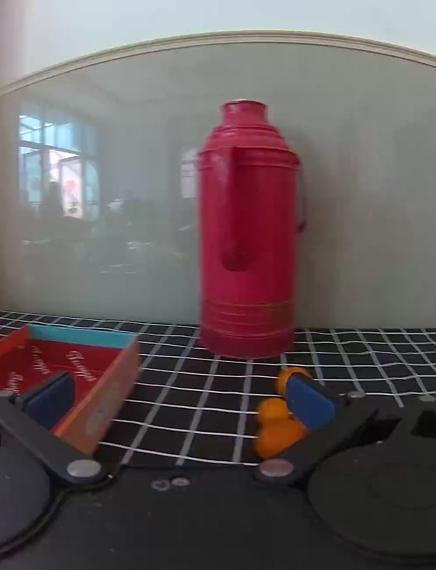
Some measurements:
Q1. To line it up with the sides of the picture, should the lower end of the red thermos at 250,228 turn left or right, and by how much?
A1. turn it 1 deg left

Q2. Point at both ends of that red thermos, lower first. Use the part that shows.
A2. 247,358 and 244,100

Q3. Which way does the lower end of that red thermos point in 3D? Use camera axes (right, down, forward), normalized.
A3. (0.01, 0.97, 0.25)

